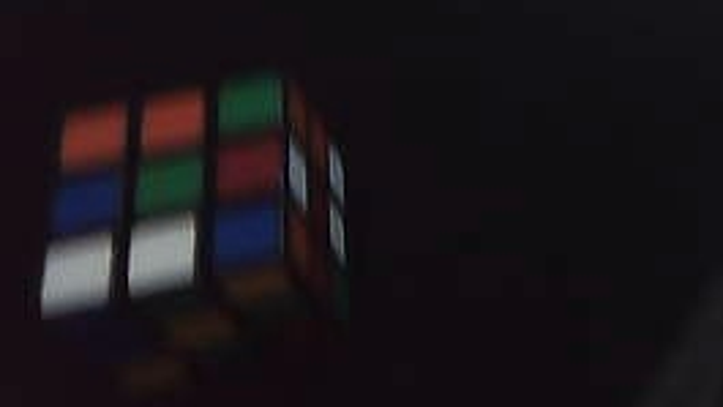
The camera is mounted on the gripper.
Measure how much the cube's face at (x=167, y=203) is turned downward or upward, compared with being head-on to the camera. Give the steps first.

Normal (right, down, forward): (-0.26, -0.44, -0.86)
Result: 29 degrees up.

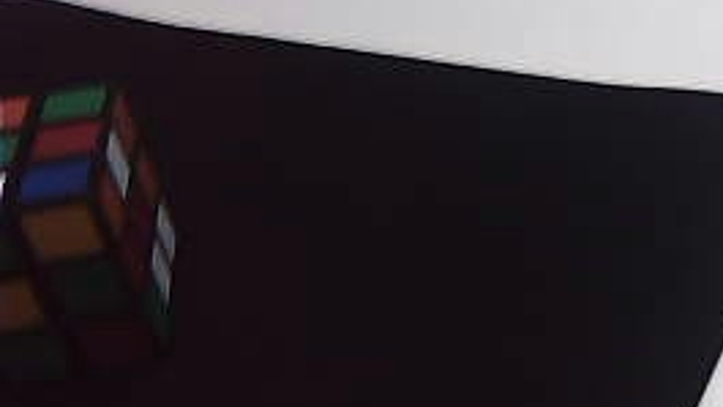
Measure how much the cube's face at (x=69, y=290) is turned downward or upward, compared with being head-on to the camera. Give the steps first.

Normal (right, down, forward): (0.08, 0.59, -0.80)
Result: 39 degrees down.

